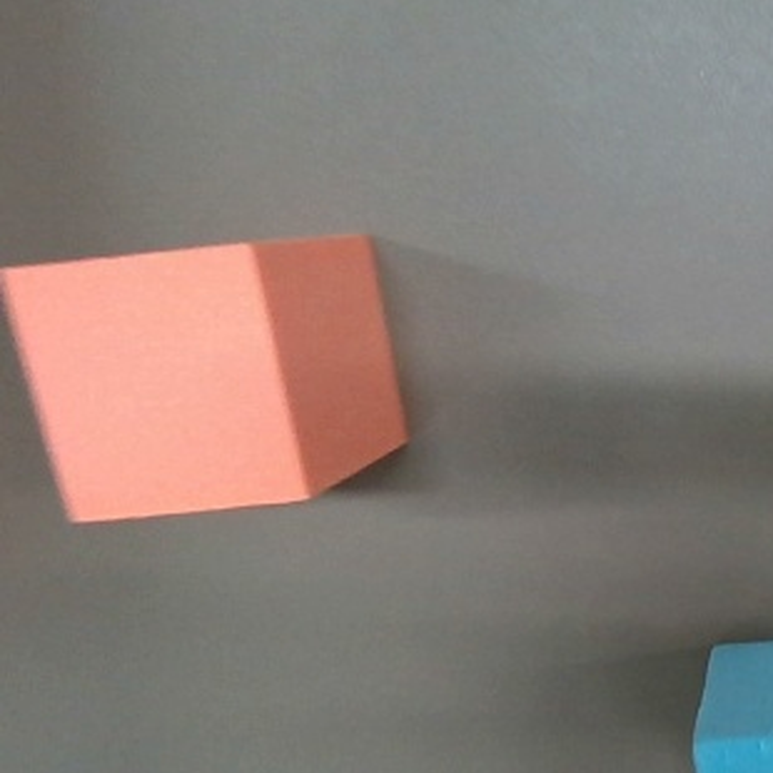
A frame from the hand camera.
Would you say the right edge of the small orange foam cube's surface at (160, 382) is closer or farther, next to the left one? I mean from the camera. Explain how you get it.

Normal (right, down, forward): [-0.37, 0.16, -0.92]
Result: closer

